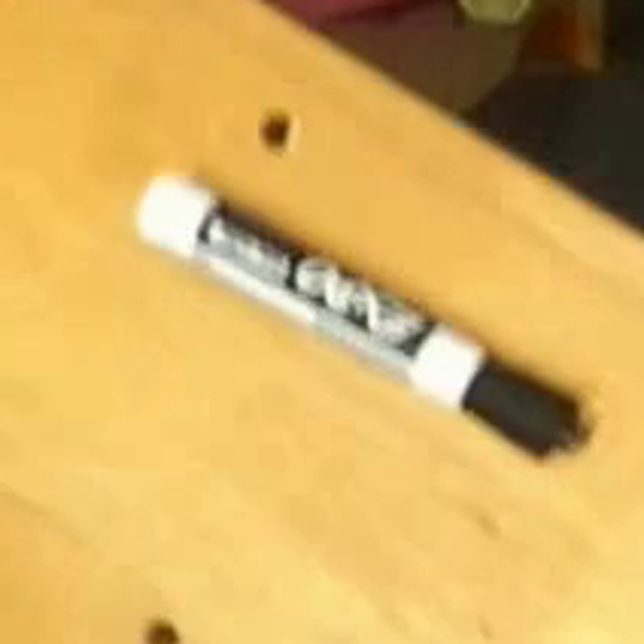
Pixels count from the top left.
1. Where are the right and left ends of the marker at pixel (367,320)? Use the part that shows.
(582,439) and (141,195)
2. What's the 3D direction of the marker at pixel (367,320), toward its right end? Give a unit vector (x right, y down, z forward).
(0.82, 0.46, -0.33)
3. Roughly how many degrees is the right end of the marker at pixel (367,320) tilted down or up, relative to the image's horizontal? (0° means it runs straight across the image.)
29 degrees down
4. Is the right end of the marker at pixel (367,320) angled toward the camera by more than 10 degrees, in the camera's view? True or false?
true
